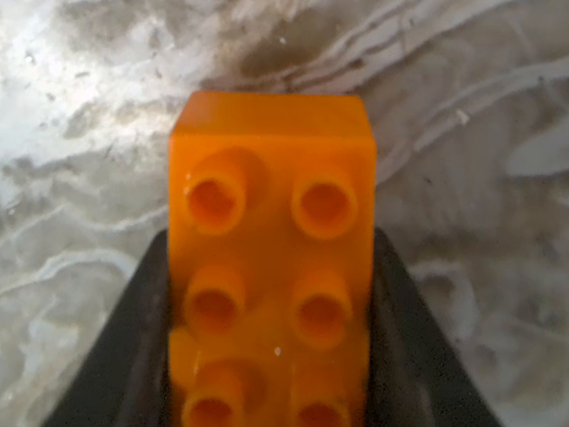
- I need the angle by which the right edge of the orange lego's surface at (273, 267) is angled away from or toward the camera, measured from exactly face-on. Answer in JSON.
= {"direction": "toward", "degrees": 2}
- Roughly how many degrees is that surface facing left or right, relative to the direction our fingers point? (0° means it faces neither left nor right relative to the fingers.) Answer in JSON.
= {"direction": "left", "degrees": 3}
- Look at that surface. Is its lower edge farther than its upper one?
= Yes.
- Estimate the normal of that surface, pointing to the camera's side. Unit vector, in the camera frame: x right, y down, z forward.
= [-0.01, 0.46, -0.89]
